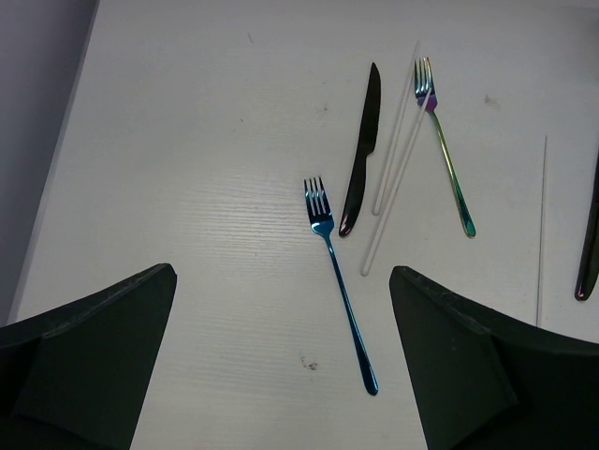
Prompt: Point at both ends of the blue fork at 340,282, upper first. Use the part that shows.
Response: 309,178 and 374,395

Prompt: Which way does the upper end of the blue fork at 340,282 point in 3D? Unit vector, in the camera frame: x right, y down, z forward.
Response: (-0.26, -0.93, 0.25)

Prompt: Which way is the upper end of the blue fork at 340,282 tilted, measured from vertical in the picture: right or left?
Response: left

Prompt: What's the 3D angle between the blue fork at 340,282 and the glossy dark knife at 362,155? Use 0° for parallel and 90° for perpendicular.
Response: 28 deg

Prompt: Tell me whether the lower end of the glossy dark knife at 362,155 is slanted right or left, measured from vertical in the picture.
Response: left

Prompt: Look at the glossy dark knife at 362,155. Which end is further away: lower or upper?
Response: the upper end

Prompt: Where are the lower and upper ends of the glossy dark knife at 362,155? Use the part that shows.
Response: 346,237 and 380,64

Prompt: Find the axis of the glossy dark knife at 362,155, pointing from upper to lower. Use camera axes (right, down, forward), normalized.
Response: (-0.22, 0.93, -0.29)

